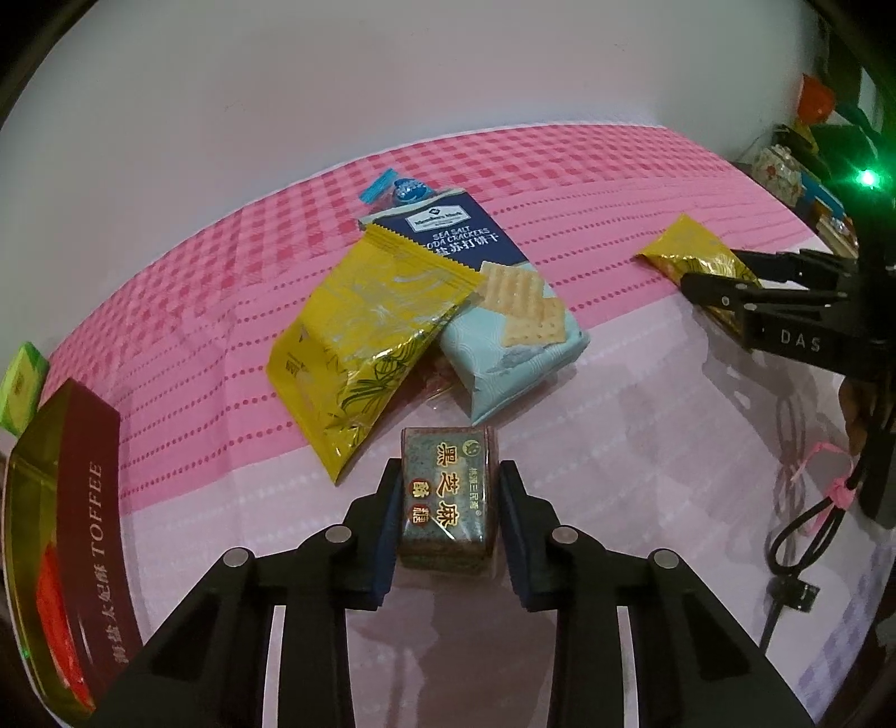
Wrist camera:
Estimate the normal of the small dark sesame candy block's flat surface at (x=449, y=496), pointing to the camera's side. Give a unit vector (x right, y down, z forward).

x=-0.06, y=-0.55, z=-0.83

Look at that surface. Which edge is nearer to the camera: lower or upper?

The lower edge

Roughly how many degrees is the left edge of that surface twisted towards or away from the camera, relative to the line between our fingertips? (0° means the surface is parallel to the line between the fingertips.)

Away from the camera by 4 degrees

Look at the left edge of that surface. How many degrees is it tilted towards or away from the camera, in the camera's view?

Away from the camera by 3 degrees

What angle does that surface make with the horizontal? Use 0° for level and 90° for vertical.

2 degrees

